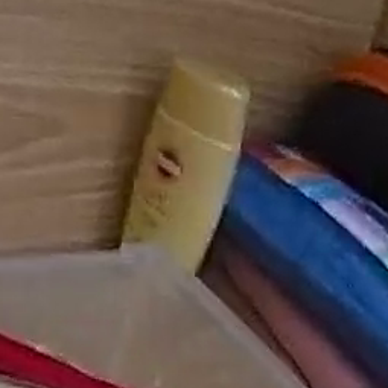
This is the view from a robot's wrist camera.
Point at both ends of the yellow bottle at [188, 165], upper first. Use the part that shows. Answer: [216, 68] and [158, 261]
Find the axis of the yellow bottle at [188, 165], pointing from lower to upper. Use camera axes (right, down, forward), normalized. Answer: x=0.30, y=-0.89, z=-0.33
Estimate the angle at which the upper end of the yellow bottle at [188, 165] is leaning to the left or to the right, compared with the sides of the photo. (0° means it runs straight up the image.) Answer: right by 17°
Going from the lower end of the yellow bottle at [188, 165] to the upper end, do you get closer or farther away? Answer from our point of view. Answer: closer
